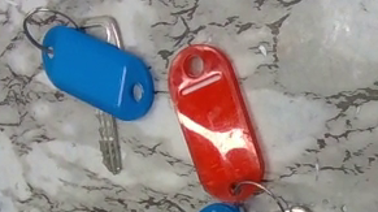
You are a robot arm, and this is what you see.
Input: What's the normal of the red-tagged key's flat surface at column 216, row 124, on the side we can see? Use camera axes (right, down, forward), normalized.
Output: x=-0.54, y=-0.03, z=-0.84
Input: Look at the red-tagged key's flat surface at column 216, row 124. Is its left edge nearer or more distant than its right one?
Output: More distant.
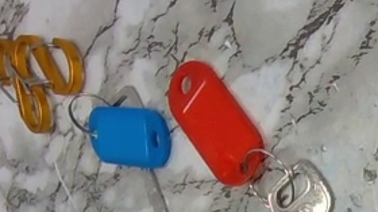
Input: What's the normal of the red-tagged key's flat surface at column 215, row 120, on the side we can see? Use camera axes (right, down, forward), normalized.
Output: x=-0.75, y=-0.17, z=-0.64
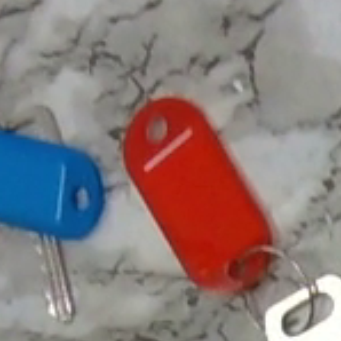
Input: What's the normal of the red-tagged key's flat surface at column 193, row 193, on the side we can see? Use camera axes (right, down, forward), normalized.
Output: x=-0.57, y=-0.24, z=-0.79
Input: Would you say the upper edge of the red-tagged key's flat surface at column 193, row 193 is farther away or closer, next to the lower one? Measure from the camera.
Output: Farther away.
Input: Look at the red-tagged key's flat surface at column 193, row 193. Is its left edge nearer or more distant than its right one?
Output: More distant.
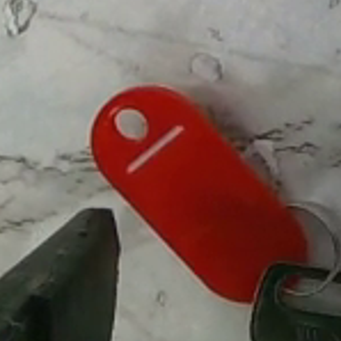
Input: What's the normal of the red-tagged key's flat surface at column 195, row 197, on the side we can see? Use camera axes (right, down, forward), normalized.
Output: x=-0.21, y=0.33, z=-0.92
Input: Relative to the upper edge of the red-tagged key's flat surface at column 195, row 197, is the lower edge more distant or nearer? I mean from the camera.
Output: More distant.
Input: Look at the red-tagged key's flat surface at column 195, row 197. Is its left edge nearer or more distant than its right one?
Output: More distant.
